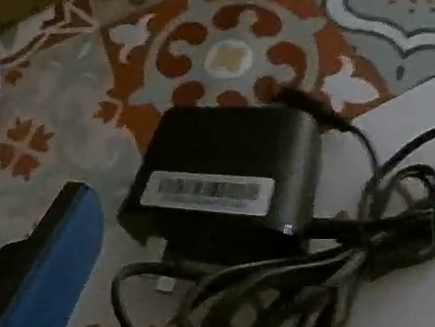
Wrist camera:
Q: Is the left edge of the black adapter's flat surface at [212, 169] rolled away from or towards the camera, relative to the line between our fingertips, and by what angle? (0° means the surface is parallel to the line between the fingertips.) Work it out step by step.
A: Normal (right, down, forward): [-0.28, -0.59, -0.76]
Line between the fingertips: [1.00, 0.01, -0.09]
Result: 13° away
